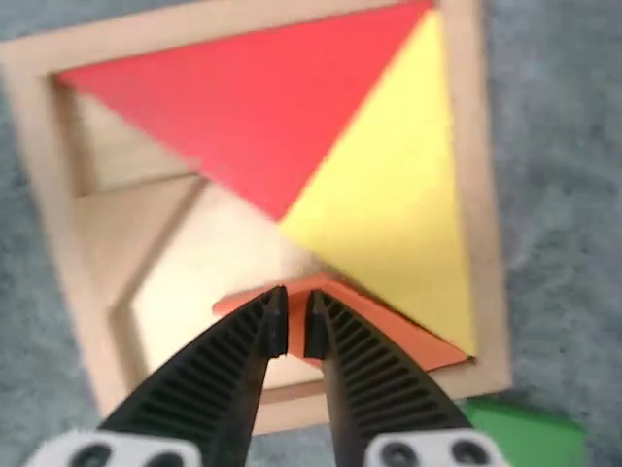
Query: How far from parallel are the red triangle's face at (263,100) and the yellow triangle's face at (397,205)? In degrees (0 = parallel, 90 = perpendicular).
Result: 2 degrees.
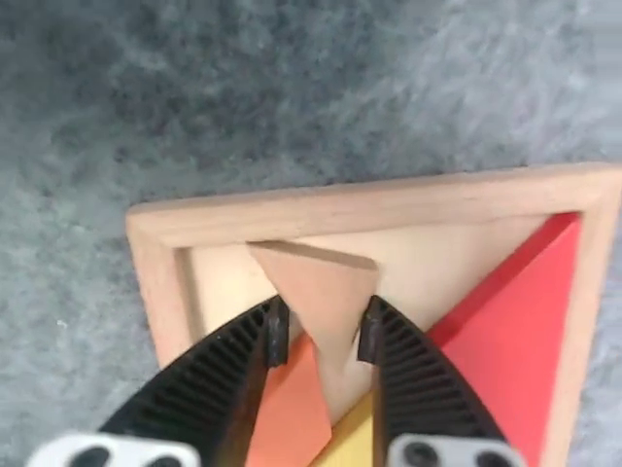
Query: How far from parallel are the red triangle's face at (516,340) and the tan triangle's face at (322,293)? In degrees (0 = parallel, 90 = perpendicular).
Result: 2 degrees.
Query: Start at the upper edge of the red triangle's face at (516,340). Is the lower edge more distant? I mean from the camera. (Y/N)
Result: Y
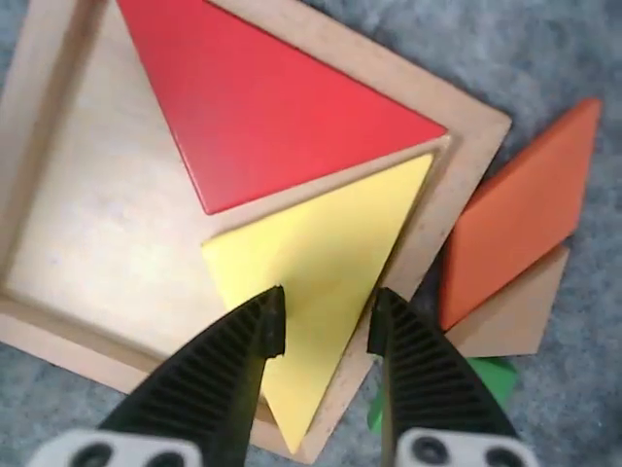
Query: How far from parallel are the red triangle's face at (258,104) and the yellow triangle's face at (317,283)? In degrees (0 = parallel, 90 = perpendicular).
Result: 1 degree.
